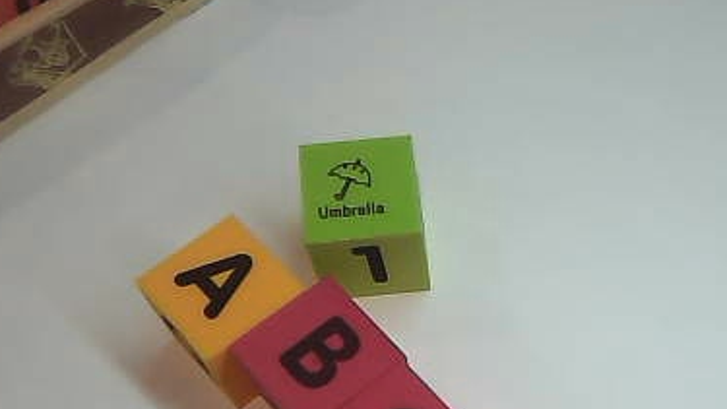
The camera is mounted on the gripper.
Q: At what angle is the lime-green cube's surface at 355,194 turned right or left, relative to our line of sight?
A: 10° left
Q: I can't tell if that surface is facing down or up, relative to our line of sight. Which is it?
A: up
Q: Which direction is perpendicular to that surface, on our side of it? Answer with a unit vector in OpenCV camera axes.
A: x=-0.13, y=-0.57, z=-0.81
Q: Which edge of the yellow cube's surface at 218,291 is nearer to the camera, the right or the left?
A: the right edge
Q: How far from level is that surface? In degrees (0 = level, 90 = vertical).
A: 0°
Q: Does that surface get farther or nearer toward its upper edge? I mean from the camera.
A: farther
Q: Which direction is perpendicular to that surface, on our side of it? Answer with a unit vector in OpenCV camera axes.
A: x=-0.13, y=-0.58, z=-0.80
